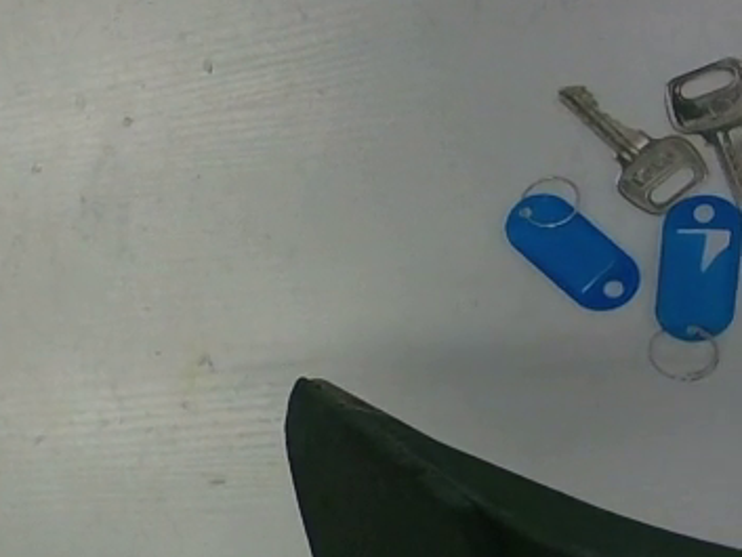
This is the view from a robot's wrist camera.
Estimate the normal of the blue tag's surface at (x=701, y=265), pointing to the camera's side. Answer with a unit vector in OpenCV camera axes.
(-0.02, 0.09, -1.00)
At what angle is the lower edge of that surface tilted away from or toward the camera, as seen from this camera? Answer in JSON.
{"direction": "away", "degrees": 5}
